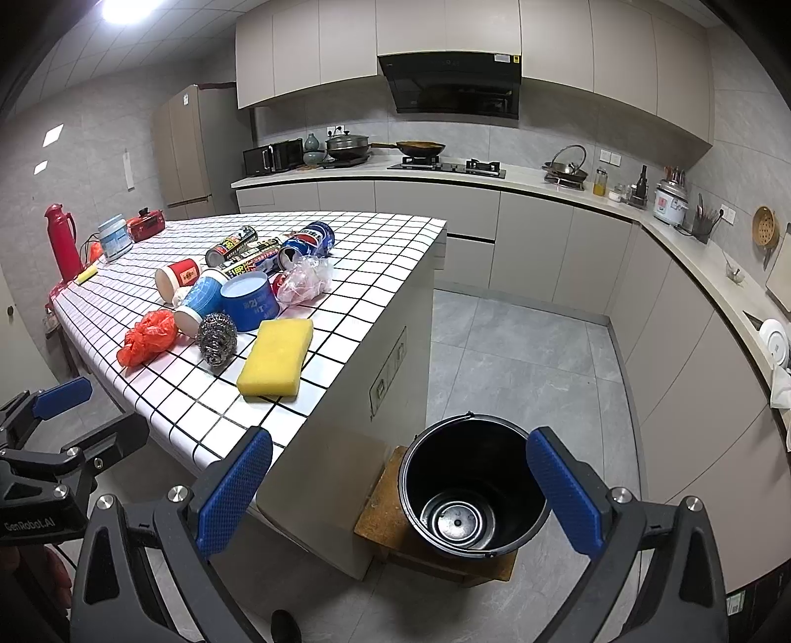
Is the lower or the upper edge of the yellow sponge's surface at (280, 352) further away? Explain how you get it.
Normal (right, down, forward): x=-0.01, y=-0.78, z=-0.62
Result: The upper edge.
